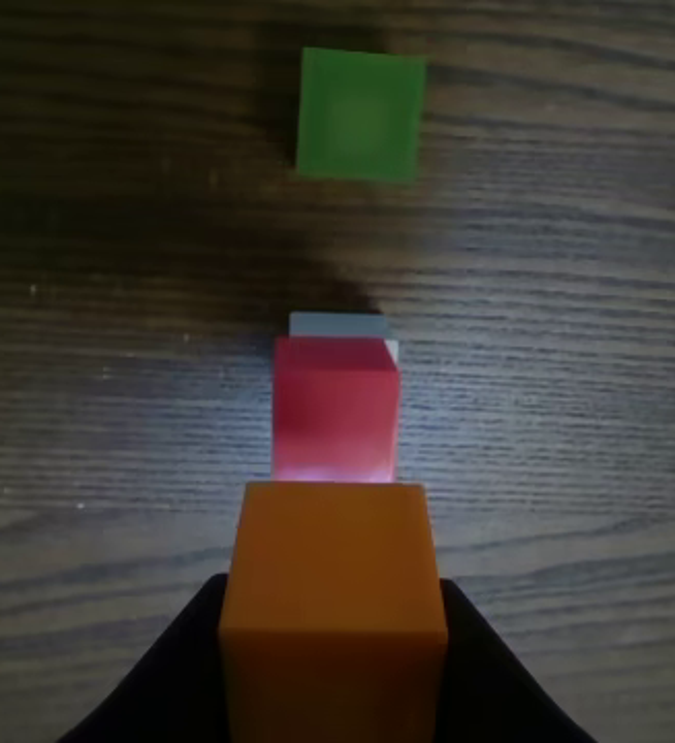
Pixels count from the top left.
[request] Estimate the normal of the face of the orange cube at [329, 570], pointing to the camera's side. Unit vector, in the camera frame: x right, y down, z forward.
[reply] x=0.03, y=-0.85, z=-0.53
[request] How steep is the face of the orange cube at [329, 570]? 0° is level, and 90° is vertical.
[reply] 76 deg
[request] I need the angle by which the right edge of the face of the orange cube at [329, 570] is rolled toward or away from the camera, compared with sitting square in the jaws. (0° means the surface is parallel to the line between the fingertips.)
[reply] away from the camera by 2 deg
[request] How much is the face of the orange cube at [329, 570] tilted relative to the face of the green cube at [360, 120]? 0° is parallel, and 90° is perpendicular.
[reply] 77 deg
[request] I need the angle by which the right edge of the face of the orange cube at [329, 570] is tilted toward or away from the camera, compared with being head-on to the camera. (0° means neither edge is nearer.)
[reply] away from the camera by 2 deg
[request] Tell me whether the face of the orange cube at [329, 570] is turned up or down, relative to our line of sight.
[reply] up
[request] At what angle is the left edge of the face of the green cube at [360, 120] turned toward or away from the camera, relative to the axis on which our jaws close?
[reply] toward the camera by 7 deg
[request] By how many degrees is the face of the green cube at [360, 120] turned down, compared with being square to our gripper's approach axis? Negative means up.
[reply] -8
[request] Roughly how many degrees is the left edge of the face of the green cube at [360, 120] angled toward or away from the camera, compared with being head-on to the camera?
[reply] toward the camera by 6 deg
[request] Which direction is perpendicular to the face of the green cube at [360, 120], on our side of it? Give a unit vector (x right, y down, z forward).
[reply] x=0.07, y=0.32, z=-0.95
